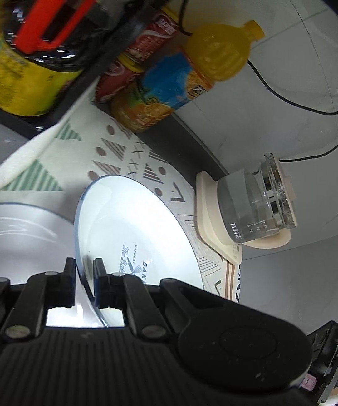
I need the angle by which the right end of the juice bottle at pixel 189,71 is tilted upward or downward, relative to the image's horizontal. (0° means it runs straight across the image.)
35° up

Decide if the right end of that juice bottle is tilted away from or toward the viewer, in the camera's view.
Toward

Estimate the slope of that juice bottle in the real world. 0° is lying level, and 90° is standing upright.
84°

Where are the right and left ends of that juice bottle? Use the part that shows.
259,25 and 119,123

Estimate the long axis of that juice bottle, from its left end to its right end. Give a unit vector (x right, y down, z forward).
[0.81, -0.34, -0.48]

